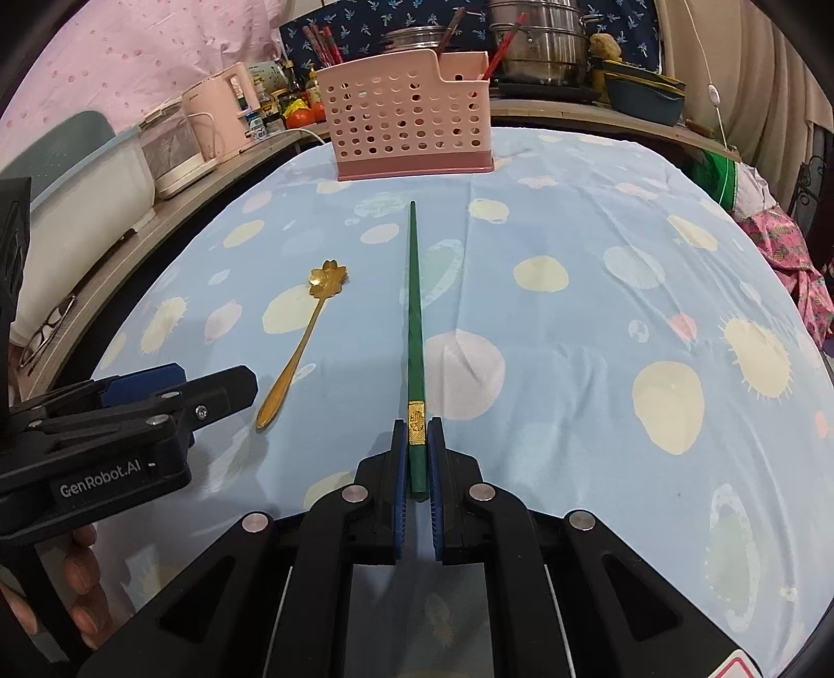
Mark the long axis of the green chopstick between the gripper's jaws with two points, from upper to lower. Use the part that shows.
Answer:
(x=412, y=201) and (x=419, y=502)
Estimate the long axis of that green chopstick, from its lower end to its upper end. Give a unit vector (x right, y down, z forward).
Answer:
x=-0.02, y=-0.72, z=0.70
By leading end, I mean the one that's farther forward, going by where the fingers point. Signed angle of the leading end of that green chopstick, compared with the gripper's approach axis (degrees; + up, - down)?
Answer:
33
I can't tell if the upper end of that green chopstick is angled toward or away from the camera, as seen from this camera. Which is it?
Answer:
Away.
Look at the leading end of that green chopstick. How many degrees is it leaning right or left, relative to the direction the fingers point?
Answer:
Left by 2 degrees.
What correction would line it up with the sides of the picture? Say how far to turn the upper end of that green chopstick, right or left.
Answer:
Turn it right by 1 degree.
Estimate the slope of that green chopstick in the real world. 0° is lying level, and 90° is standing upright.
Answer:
2 degrees.
